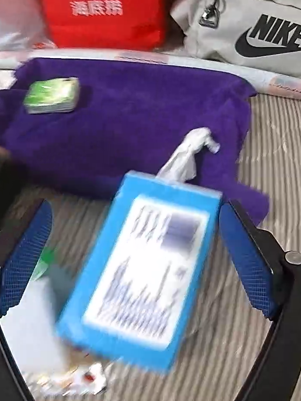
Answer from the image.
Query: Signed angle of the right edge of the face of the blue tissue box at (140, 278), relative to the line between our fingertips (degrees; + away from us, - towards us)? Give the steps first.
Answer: Normal (right, down, forward): (-0.01, -0.46, -0.89)
Line between the fingertips: (1.00, 0.00, 0.06)
Result: -3
